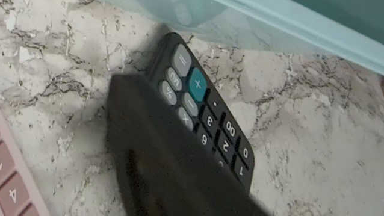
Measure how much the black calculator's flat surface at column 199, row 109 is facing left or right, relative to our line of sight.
Right by 55 degrees
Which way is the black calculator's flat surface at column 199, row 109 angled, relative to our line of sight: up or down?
Up
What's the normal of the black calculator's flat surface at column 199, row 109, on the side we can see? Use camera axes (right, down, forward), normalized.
(0.81, -0.08, -0.58)
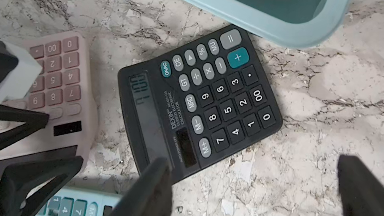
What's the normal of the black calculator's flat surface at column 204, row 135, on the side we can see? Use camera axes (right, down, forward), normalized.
(-0.25, -0.06, -0.97)
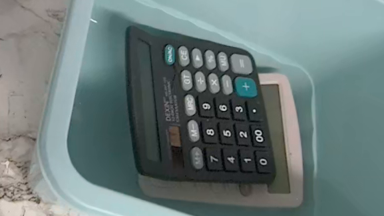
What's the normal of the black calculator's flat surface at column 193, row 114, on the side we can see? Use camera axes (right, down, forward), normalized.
(0.55, -0.25, -0.80)
